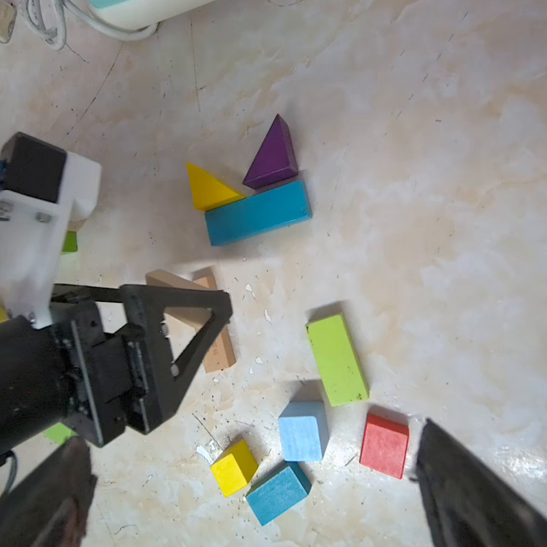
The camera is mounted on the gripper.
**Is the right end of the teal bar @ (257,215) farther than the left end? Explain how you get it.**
Ends: right (307,196); left (207,234)
Axis, left to right (right, down, forward): [0.91, -0.26, -0.31]
Result: no

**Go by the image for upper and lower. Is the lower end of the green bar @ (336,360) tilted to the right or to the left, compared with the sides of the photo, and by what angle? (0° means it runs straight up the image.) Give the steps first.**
Ends: lower (349,404); upper (323,318)
Result: to the right by 17°

